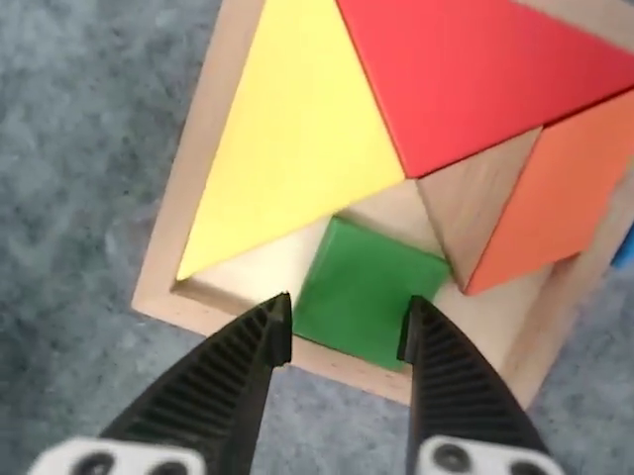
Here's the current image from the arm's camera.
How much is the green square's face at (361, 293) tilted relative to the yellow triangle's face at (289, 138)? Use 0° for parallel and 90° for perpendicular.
2 degrees

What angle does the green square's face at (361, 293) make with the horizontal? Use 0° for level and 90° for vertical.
1 degree

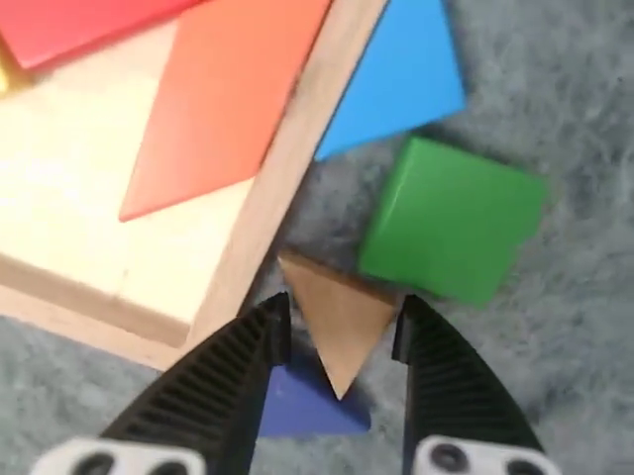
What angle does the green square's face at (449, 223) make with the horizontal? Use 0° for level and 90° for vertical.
3 degrees

